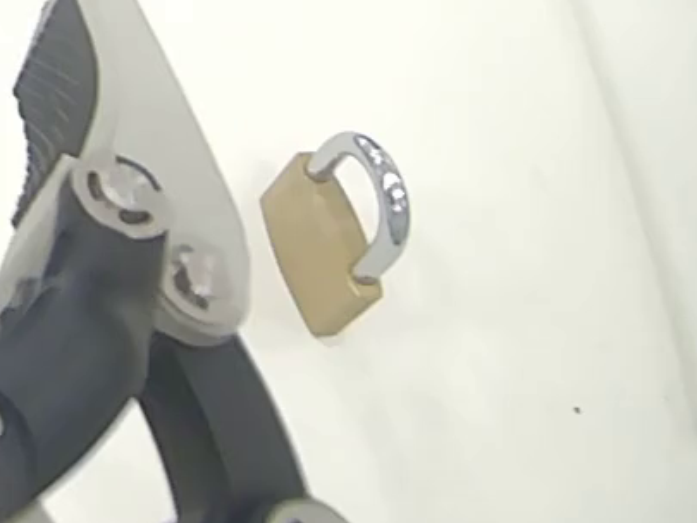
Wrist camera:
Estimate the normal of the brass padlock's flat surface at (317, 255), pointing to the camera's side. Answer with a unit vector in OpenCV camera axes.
(-0.78, 0.16, -0.60)
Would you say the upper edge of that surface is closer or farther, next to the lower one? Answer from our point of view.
Closer.
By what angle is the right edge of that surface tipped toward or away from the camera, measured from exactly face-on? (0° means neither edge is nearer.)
54 degrees toward the camera.
